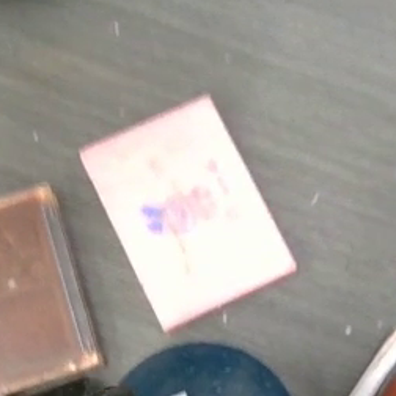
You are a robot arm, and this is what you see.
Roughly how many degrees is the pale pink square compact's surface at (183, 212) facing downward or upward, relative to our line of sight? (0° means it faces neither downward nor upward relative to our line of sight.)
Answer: up by 18 deg
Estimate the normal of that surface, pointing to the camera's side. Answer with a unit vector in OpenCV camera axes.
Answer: [-0.11, -0.33, -0.94]
